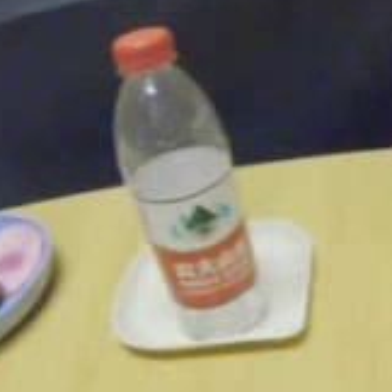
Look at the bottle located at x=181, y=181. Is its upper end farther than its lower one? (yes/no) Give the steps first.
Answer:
Ends: upper x=137, y=29; lower x=232, y=335
Axis, lower to upper (right, down, forward): x=-0.25, y=-0.89, z=-0.39
Result: no
